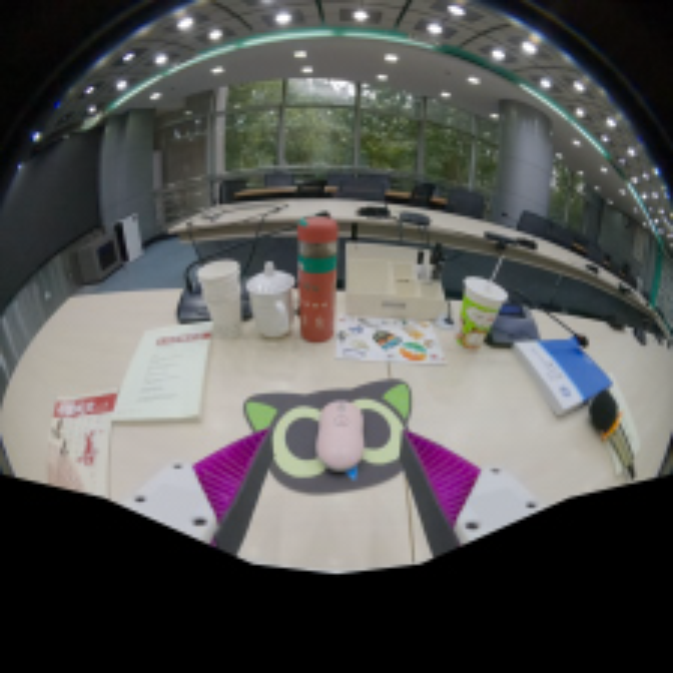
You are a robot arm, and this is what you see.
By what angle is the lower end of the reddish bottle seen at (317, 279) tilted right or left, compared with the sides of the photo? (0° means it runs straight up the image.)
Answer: 1° left
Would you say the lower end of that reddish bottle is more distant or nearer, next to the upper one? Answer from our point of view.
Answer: more distant
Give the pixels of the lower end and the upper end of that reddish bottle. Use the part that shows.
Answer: (317, 341) and (318, 217)
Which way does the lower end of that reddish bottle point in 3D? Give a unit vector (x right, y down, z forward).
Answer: [-0.04, 0.84, 0.54]
